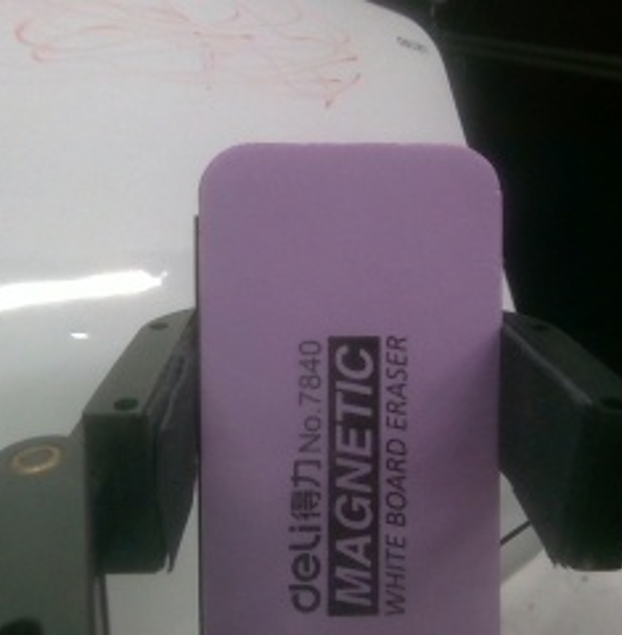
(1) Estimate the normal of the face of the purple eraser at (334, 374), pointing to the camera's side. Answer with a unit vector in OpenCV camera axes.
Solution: x=0.00, y=-0.15, z=-0.99
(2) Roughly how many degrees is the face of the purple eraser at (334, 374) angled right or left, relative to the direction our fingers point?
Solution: Left by 3°
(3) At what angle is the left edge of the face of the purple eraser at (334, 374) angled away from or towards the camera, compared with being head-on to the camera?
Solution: Towards the camera by 2°
